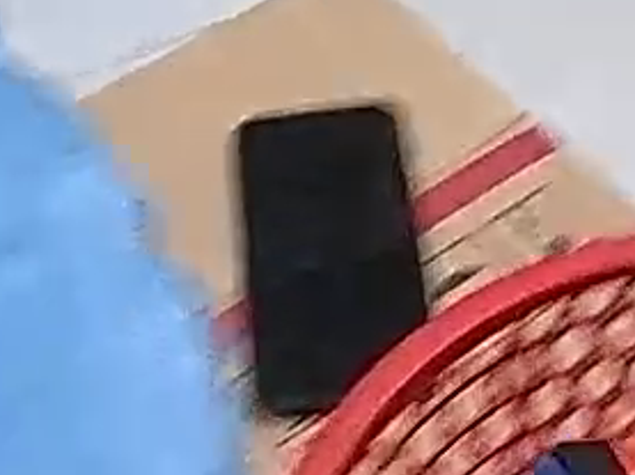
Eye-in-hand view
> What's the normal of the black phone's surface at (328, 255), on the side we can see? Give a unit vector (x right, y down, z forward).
[-0.10, -0.63, -0.77]
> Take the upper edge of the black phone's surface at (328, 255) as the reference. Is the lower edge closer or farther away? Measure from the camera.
Closer
